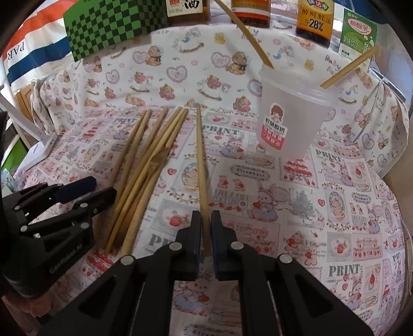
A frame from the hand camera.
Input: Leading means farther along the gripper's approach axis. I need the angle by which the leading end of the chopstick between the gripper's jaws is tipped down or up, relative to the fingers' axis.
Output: 34° up.
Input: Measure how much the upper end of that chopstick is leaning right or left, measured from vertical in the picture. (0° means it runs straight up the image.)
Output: 4° left.
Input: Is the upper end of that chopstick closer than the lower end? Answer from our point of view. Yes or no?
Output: No.
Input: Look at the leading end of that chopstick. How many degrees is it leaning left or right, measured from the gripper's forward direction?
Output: 5° left.
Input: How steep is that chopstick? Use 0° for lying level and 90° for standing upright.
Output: 4°.
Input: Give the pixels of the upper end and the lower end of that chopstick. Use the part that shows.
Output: x=197, y=105 and x=208, y=256
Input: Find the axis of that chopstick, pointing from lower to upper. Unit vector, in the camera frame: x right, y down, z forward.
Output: x=-0.07, y=-0.72, z=0.69
